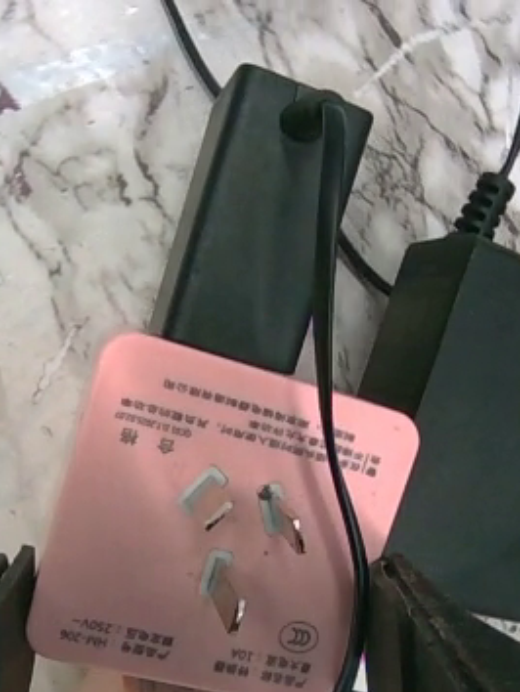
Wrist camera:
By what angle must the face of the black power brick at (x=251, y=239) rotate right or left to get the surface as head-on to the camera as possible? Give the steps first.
Normal (right, down, forward): x=0.17, y=-0.01, z=-0.99
Result: Turn it left by 9°
